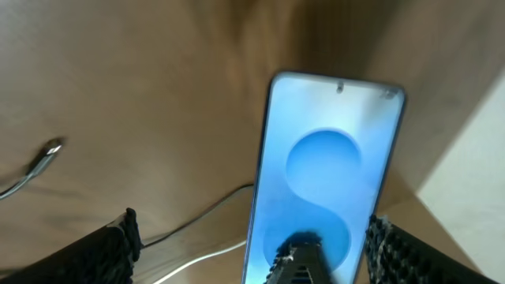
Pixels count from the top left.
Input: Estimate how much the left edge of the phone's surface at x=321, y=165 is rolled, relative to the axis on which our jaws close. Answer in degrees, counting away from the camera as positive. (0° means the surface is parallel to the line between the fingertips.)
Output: -1
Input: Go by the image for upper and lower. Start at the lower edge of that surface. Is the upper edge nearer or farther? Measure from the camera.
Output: nearer
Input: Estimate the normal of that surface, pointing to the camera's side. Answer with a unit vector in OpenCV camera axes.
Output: x=0.02, y=0.32, z=-0.95
